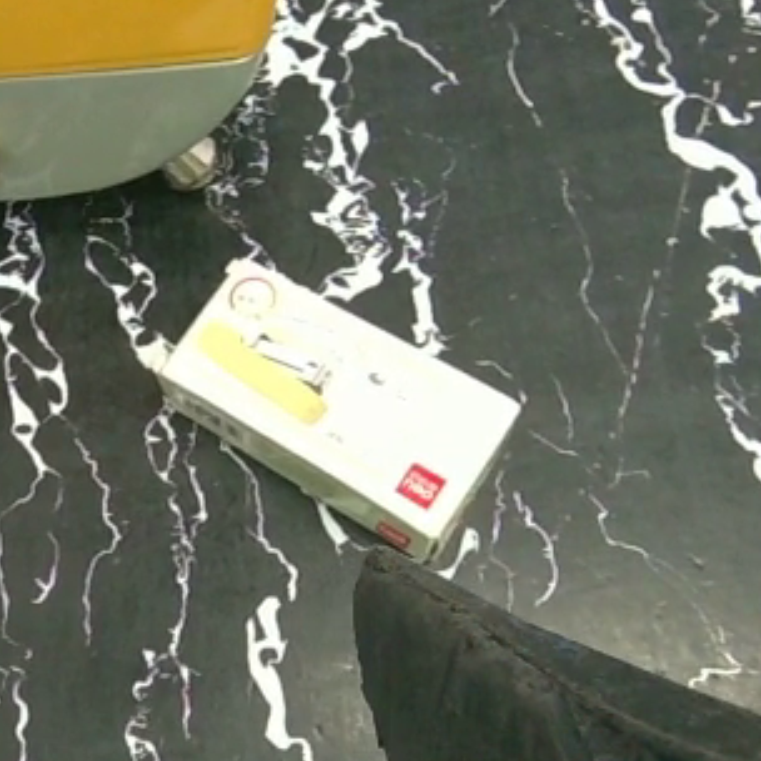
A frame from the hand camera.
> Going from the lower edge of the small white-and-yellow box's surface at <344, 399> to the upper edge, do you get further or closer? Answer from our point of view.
further
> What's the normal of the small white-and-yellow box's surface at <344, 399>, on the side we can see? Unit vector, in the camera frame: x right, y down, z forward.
[0.06, -0.35, -0.93]
